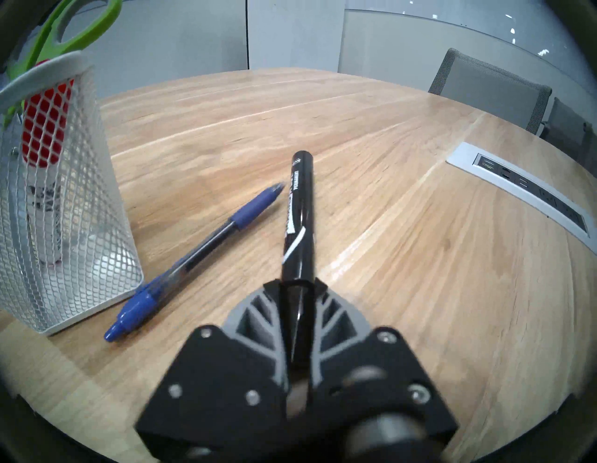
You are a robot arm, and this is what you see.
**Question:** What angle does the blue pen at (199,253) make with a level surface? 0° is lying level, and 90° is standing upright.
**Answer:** 2°

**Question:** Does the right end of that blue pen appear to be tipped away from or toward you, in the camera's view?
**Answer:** away

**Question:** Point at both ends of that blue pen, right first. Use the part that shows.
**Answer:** (283,182) and (105,339)

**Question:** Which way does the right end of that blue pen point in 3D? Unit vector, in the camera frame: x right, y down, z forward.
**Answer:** x=0.52, y=-0.60, z=0.61

